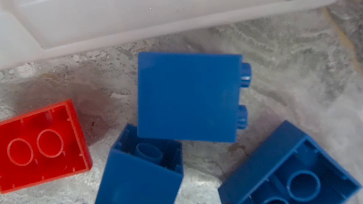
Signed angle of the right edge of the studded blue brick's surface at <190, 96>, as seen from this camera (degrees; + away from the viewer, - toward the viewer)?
4
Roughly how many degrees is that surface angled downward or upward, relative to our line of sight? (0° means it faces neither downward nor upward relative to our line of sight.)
11° downward
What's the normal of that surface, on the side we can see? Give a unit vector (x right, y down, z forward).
(0.02, 0.22, -0.98)
